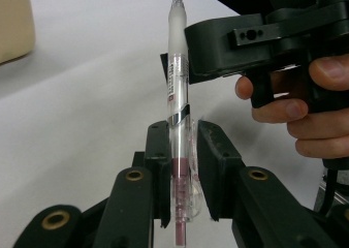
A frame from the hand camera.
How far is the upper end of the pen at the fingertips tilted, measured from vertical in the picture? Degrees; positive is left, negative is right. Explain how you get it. Ends: upper (176, 0); lower (181, 246)
Result: 1
